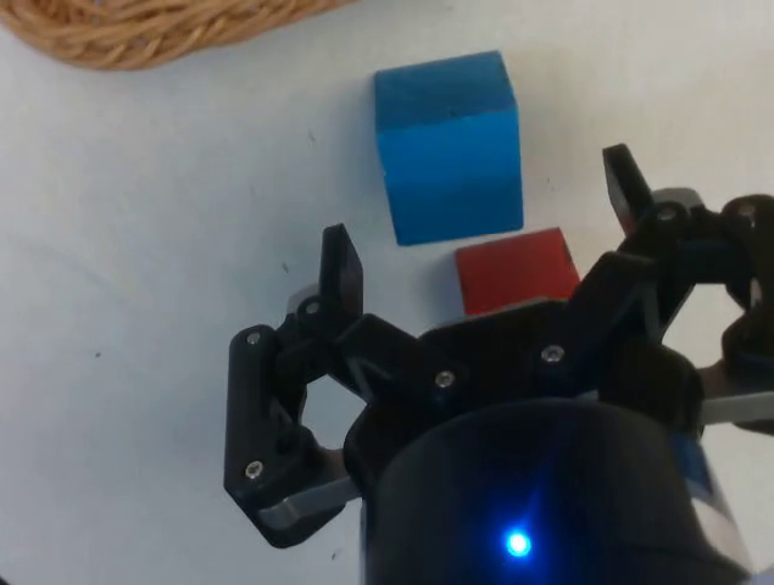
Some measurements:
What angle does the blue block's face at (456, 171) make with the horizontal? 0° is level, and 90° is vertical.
2°.
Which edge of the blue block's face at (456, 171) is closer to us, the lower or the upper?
The upper edge.
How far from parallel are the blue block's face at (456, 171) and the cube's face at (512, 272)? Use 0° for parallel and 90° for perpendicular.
90°.
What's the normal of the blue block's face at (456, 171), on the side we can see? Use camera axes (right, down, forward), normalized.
(0.00, 0.66, -0.76)
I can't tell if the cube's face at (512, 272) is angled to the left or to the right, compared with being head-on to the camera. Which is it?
To the left.
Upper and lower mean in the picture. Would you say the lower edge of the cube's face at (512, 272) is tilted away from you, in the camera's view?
No.
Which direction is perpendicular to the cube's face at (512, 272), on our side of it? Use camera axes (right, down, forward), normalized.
(-0.22, -0.74, -0.64)
